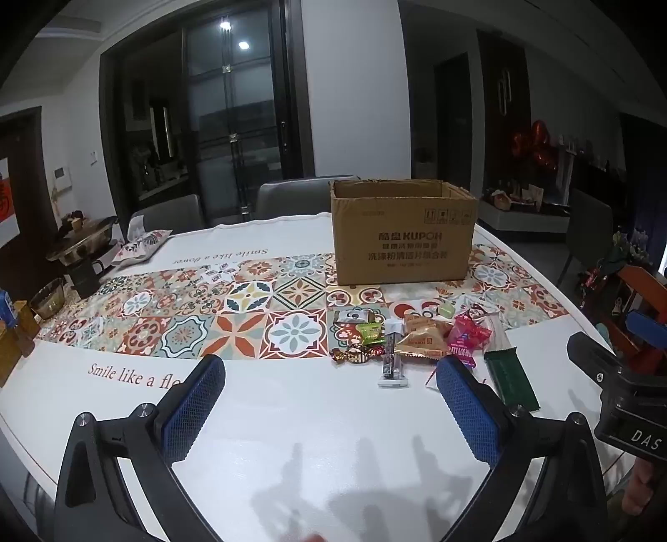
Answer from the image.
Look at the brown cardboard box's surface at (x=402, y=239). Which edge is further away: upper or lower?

The lower edge

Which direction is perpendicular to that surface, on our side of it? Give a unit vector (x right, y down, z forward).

[-0.01, 0.53, -0.85]

